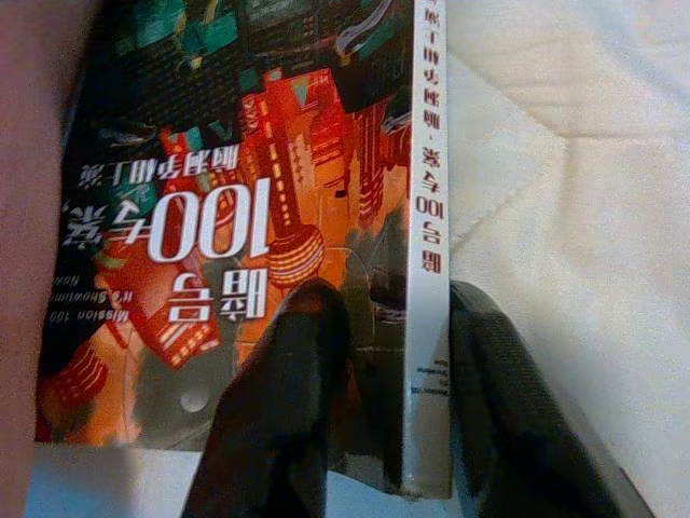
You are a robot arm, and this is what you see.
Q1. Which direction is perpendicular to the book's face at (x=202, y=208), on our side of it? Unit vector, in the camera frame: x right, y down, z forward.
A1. (-0.23, -0.27, -0.93)

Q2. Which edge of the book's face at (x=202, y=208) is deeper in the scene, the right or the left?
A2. the left edge

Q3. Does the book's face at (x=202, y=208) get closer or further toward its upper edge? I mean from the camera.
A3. further

